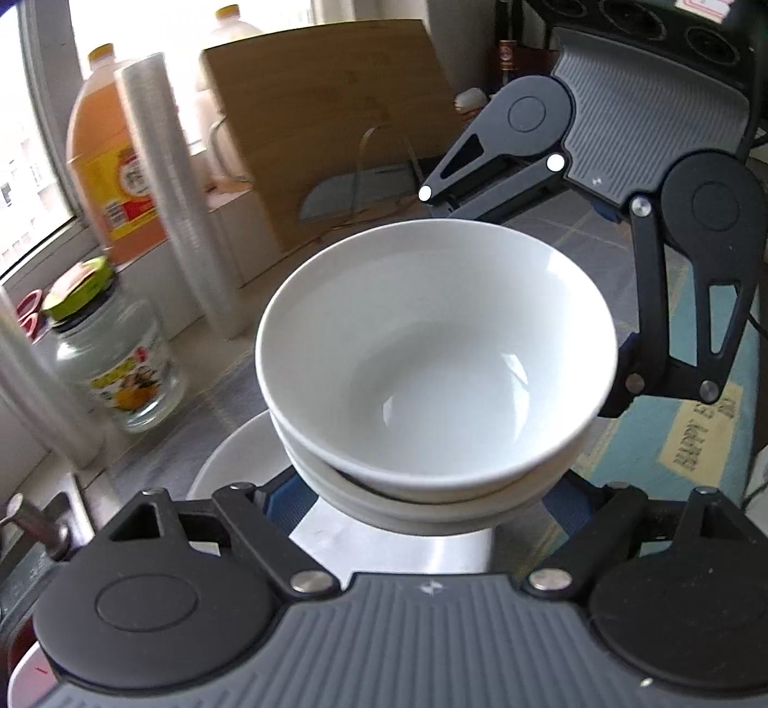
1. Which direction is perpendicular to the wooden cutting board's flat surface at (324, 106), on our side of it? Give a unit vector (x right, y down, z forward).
[0.63, 0.11, -0.77]
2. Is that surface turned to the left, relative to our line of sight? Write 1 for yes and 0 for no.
0
